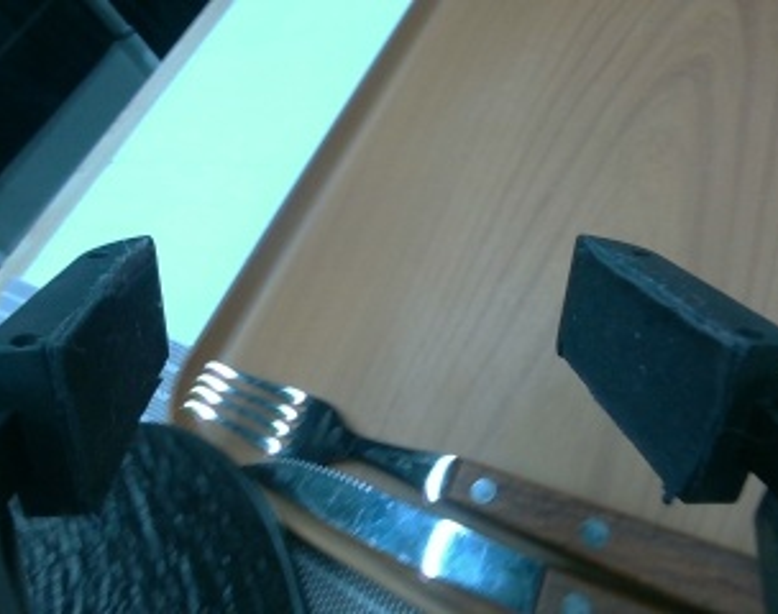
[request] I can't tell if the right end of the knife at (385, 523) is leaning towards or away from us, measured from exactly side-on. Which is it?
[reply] Towards us
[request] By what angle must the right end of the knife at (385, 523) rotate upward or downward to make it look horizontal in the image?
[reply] Turn it 25° upward
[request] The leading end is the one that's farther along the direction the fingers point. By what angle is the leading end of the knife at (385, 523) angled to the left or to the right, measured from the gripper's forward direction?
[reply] 50° to the left
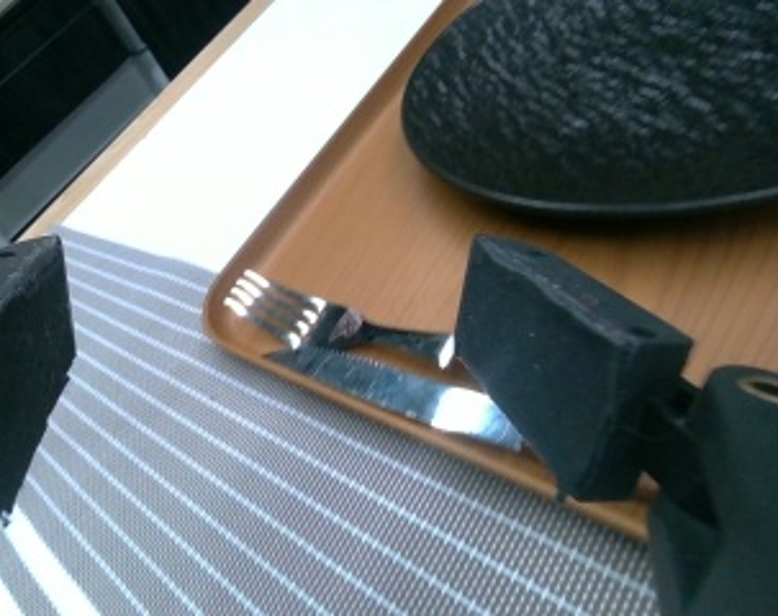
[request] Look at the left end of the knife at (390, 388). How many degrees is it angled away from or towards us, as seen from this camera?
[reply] 31° away from us
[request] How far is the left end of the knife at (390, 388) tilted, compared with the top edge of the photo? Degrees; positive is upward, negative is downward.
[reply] 19
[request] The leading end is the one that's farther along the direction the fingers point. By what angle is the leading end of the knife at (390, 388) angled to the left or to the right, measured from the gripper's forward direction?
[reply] 42° to the left
